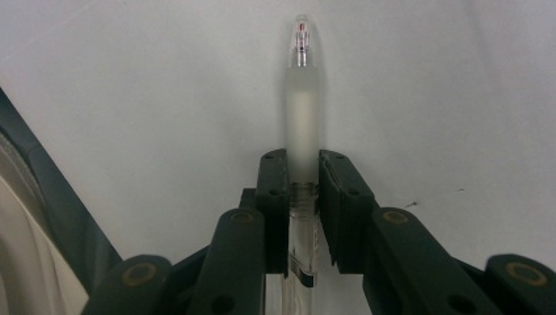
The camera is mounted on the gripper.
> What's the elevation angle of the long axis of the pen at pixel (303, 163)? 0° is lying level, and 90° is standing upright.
0°
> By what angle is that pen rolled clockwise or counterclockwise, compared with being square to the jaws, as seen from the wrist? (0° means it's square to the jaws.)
CCW by 3°
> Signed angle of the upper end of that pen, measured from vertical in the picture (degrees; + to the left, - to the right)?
2
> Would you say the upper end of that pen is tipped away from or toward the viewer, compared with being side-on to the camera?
toward
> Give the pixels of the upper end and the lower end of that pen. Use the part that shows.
(299, 16) and (307, 314)
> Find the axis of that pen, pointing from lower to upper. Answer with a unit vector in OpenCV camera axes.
(-0.05, -0.97, -0.24)
